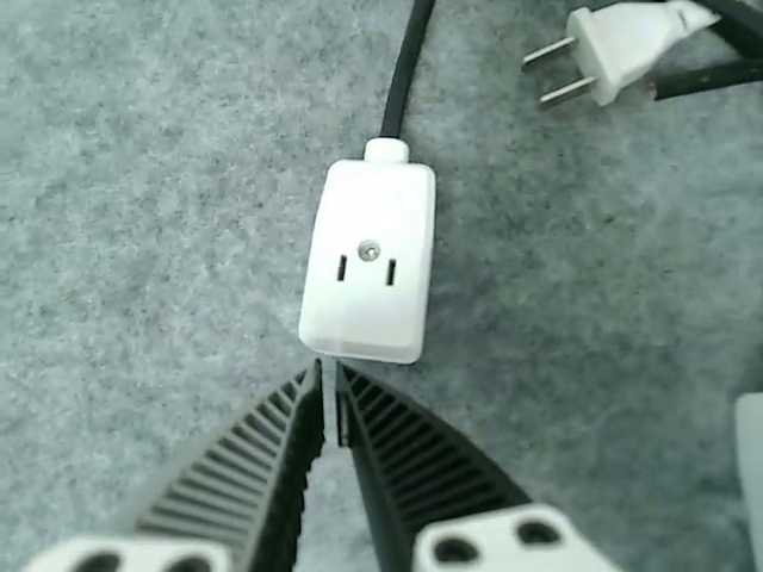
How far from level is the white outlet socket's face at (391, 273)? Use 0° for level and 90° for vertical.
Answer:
9°
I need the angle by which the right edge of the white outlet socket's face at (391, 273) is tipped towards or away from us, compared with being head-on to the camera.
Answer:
Towards by 5°
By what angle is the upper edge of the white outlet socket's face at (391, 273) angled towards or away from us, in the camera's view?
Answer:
Away by 14°
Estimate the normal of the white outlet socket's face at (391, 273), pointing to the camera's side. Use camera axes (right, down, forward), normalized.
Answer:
x=-0.11, y=-0.23, z=-0.97
